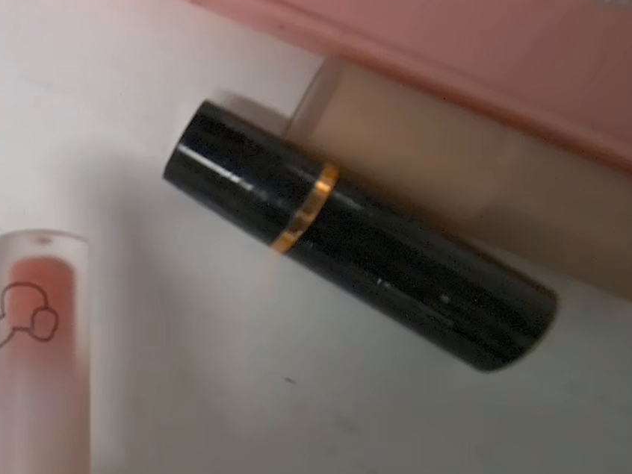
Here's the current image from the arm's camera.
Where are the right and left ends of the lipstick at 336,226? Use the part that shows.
532,346 and 183,132

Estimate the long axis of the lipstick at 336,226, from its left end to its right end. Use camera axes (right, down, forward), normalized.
[0.80, 0.54, 0.24]

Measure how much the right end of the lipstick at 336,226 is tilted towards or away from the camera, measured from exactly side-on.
away from the camera by 16°

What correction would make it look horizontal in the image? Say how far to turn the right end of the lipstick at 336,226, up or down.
turn it up by 31°

